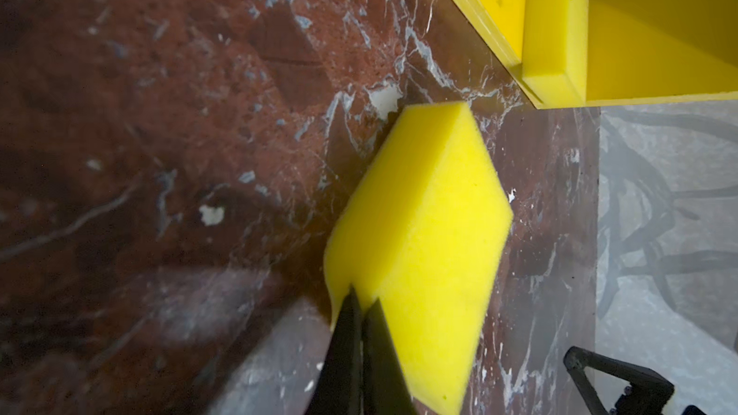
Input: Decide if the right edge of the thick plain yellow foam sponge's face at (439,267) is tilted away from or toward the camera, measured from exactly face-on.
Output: Away
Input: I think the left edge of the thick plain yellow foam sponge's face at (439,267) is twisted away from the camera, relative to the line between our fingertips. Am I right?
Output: Nope
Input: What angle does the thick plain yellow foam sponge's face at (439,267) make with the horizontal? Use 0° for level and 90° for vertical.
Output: 3 deg
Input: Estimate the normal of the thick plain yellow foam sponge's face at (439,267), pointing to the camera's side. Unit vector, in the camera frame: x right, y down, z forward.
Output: [0.70, 0.12, -0.71]
